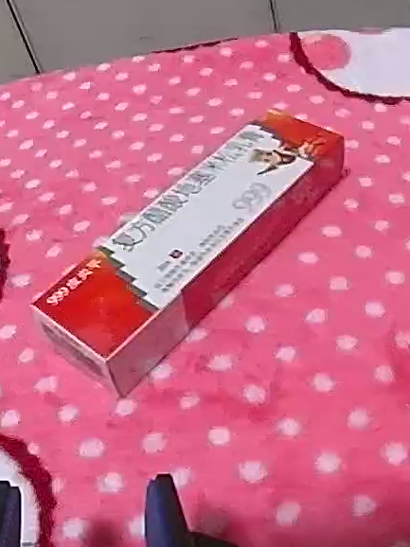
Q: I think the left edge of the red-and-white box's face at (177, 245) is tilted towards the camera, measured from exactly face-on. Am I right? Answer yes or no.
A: No
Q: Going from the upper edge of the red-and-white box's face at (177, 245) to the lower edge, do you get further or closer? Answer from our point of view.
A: Closer
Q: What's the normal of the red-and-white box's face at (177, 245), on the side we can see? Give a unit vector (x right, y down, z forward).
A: [-0.12, -0.66, -0.74]
